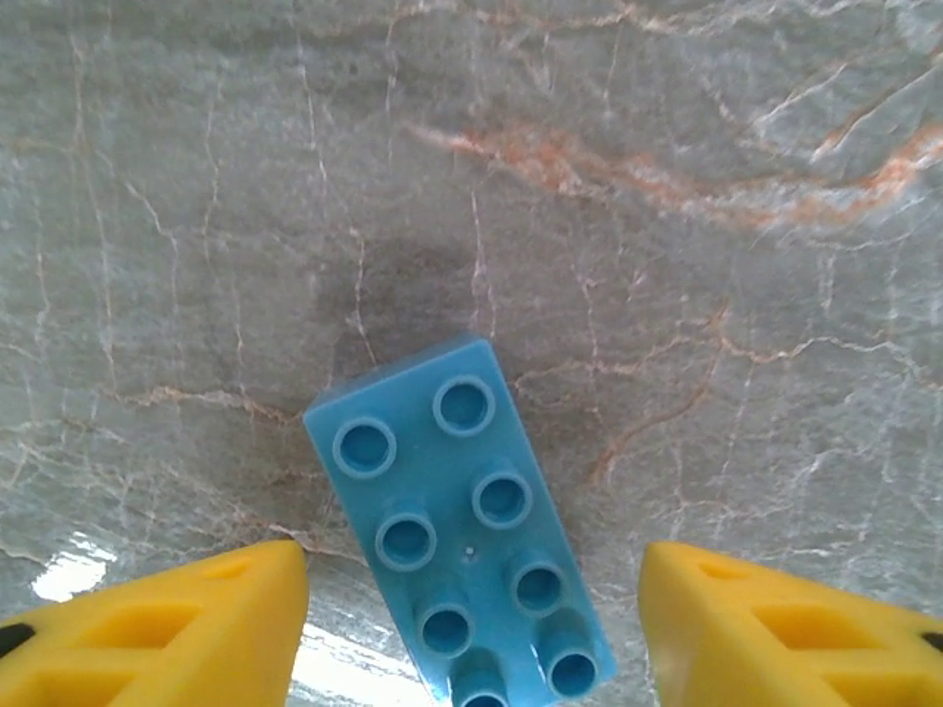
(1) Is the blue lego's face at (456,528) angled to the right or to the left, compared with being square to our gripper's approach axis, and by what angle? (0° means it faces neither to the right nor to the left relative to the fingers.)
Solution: 8 degrees to the right
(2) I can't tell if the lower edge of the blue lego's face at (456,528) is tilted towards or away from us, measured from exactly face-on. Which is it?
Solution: away from us
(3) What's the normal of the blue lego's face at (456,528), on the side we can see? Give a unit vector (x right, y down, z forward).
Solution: [0.13, 0.11, -0.99]
